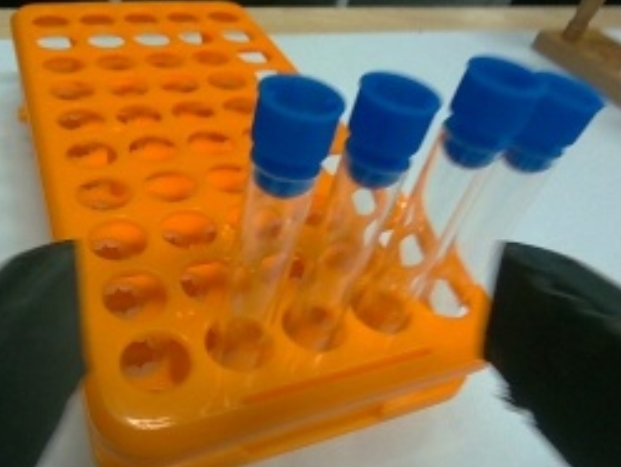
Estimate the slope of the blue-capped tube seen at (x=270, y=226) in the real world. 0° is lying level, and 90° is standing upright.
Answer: 88 degrees
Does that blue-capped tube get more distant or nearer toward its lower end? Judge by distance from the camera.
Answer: more distant
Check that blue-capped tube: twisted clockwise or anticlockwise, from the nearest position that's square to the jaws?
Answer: clockwise
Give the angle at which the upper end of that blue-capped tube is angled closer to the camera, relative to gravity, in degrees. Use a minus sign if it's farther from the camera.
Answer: 2
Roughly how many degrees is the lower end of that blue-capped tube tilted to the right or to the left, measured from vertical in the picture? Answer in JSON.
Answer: {"direction": "left", "degrees": 14}
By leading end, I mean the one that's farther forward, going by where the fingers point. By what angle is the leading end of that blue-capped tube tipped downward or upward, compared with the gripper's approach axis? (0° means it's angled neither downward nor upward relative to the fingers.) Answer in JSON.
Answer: {"direction": "down", "degrees": 60}
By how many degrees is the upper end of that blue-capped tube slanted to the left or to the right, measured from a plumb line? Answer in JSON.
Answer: {"direction": "none", "degrees": 0}
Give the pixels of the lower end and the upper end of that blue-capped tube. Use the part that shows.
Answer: (x=235, y=369) and (x=306, y=77)
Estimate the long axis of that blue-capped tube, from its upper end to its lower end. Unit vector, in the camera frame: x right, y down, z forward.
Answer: [-0.22, 0.69, 0.68]
